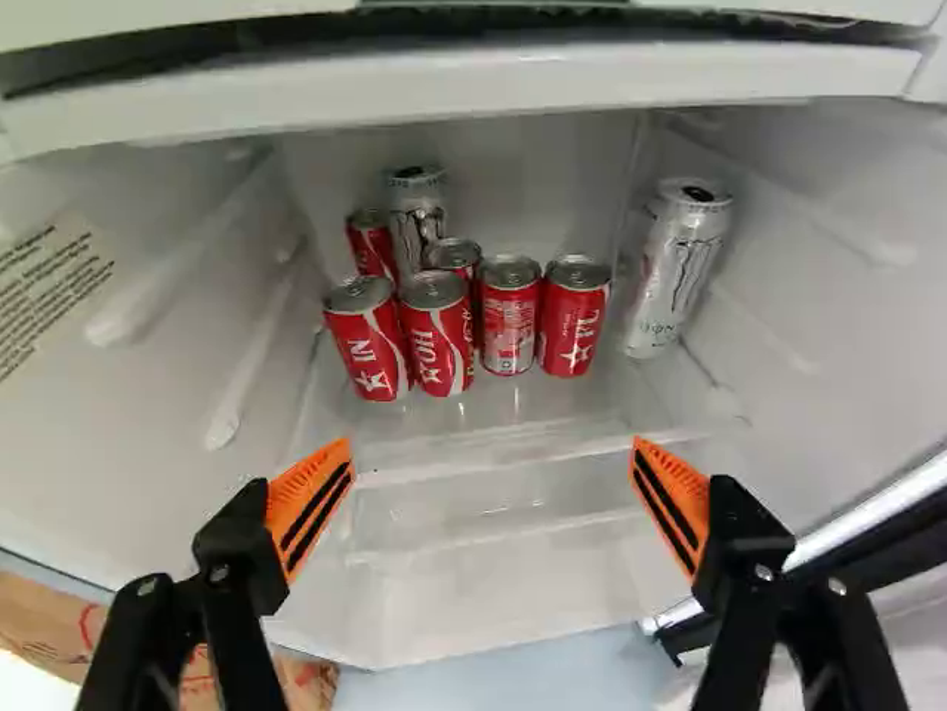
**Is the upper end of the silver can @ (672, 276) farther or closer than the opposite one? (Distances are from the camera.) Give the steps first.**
Ends: upper (705, 179); lower (644, 359)
Axis, lower to upper (right, down, forward): (-0.06, -0.77, -0.64)
Result: closer

